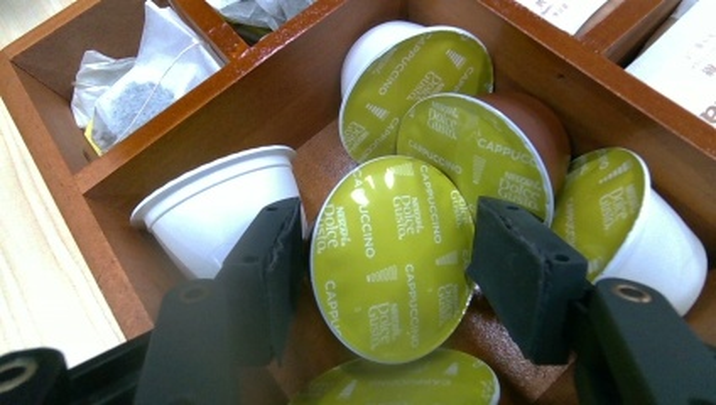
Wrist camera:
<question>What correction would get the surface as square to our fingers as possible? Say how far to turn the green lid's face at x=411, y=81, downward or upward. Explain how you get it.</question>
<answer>Normal (right, down, forward): (0.30, 0.68, -0.67)
Fingers: (-0.01, -0.31, 0.95)
Result: turn it 27 degrees up</answer>
